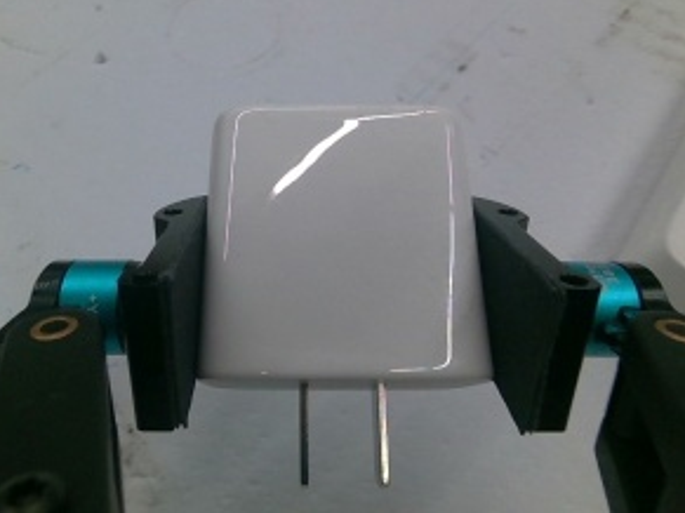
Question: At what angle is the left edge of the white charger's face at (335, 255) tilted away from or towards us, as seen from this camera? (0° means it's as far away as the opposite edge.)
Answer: Towards us by 3 degrees

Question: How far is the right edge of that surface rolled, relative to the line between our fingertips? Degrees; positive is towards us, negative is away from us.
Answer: 2

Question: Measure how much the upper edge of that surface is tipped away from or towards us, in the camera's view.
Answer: Away from us by 14 degrees

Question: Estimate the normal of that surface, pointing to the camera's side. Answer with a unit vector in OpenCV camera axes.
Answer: [0.06, -0.23, -0.97]

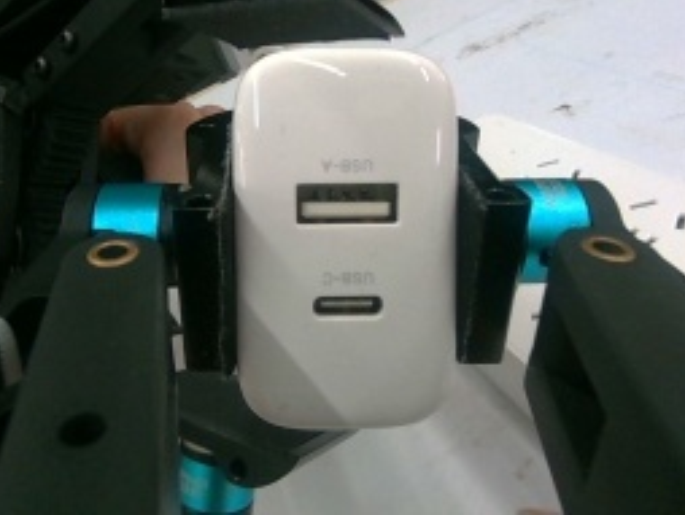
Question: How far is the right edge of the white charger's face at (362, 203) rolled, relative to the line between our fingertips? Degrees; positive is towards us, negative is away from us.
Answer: 3

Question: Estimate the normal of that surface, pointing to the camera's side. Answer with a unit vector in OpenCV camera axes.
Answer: [0.06, 0.20, -0.98]

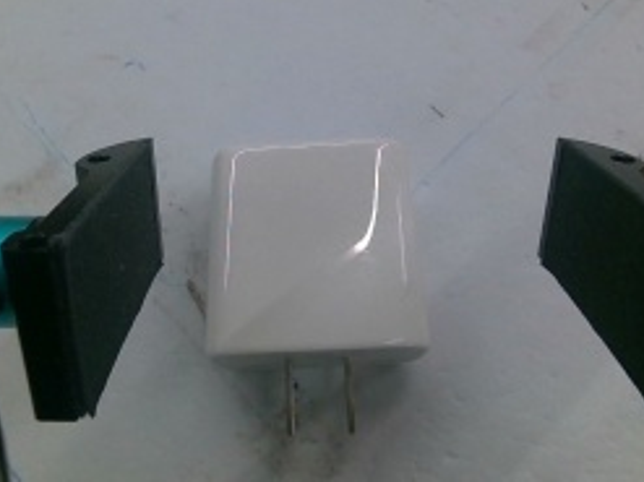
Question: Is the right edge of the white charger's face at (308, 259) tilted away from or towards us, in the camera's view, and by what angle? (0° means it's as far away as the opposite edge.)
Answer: Towards us by 2 degrees

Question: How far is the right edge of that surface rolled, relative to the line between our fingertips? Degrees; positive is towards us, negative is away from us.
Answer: 3

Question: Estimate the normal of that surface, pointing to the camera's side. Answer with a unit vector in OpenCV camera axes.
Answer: [-0.01, -0.34, -0.94]

